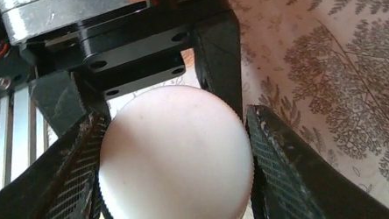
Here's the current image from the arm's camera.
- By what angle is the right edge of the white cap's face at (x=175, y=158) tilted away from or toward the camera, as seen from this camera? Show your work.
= Normal (right, down, forward): [0.06, -0.13, -0.99]
Result: 0°
